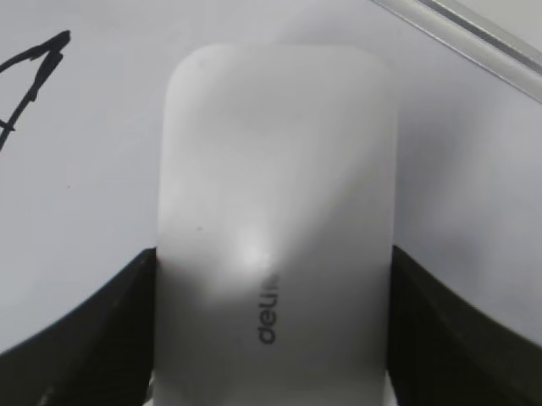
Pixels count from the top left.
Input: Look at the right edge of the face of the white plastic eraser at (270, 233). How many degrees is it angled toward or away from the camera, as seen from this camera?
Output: toward the camera by 1 degree
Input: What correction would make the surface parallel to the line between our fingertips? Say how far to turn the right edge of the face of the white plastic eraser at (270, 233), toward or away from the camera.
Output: turn it away from the camera by 2 degrees
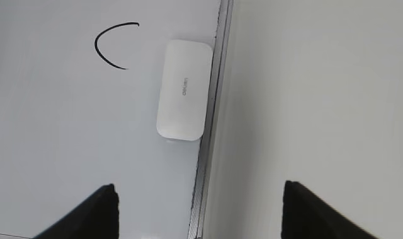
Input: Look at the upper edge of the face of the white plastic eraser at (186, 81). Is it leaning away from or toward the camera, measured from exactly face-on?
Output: away from the camera
